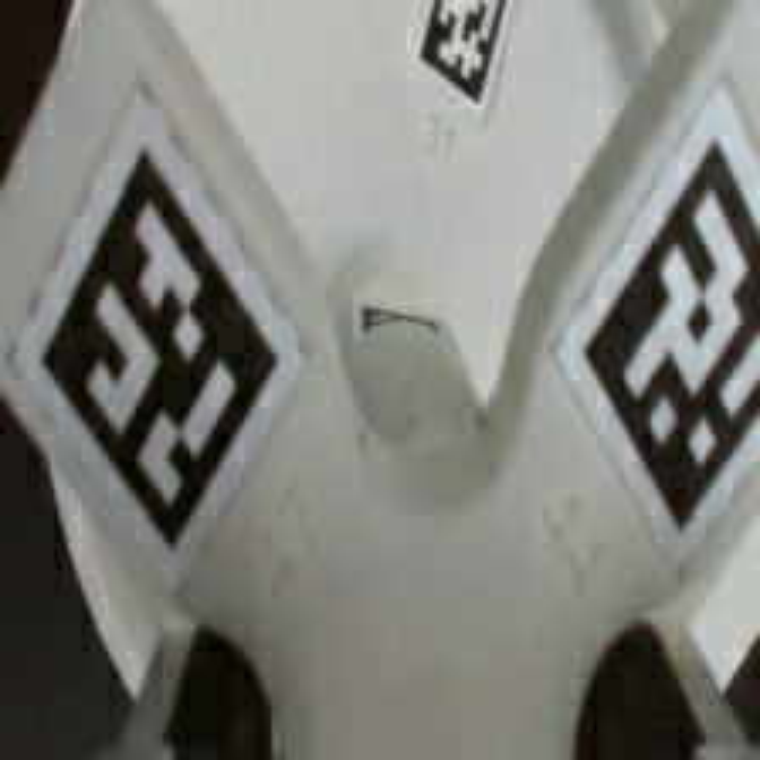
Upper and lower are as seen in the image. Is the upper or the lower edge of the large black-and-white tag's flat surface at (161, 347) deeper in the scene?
The lower edge.

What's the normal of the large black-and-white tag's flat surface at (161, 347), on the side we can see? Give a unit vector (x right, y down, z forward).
x=0.03, y=0.36, z=-0.93

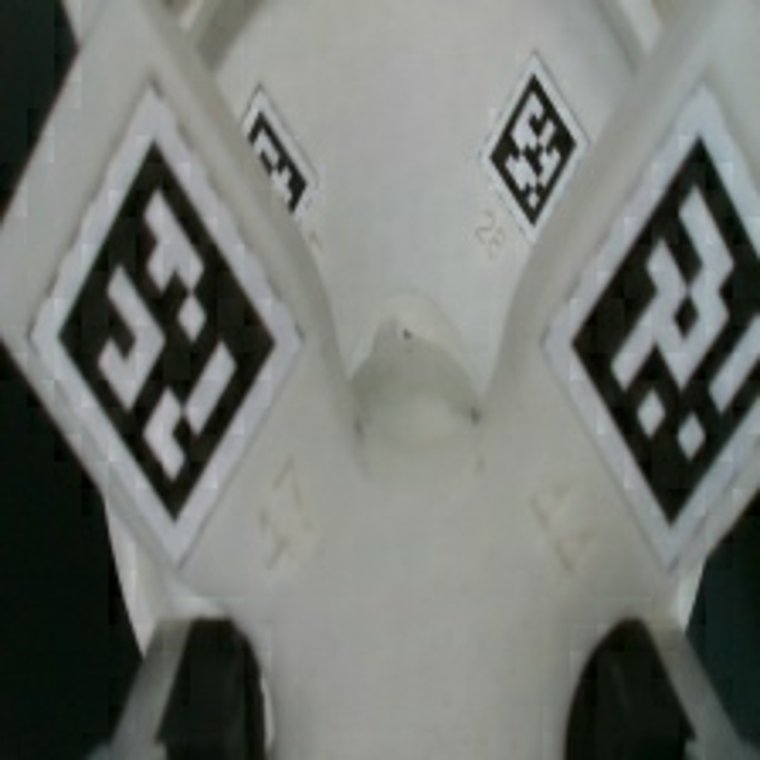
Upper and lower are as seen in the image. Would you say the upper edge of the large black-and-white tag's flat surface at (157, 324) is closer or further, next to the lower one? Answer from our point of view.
Closer.

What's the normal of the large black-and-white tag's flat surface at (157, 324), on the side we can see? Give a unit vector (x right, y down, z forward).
x=-0.05, y=0.23, z=-0.97

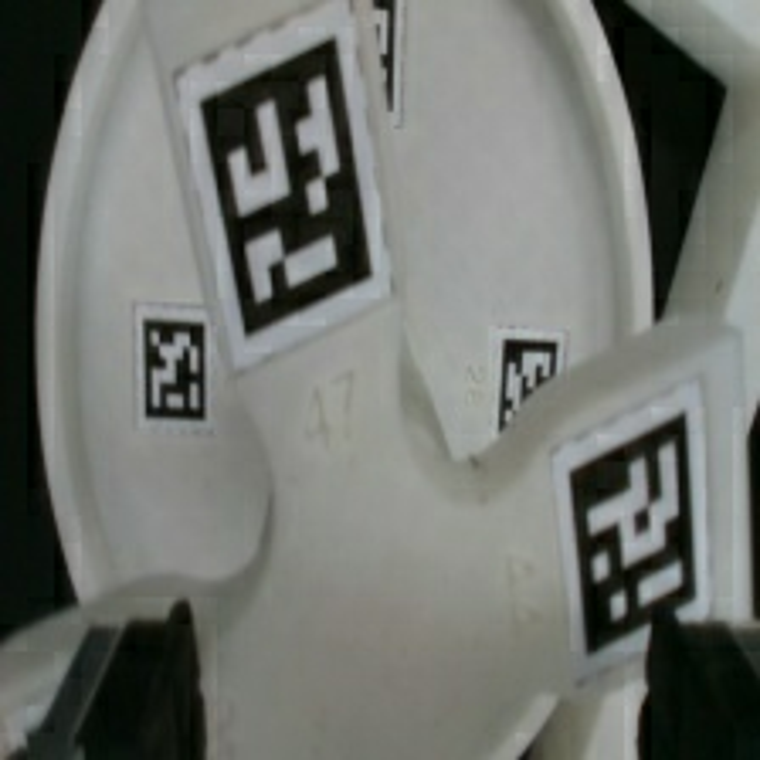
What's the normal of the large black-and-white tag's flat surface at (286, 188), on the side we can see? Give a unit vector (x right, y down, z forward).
x=0.06, y=0.26, z=-0.96

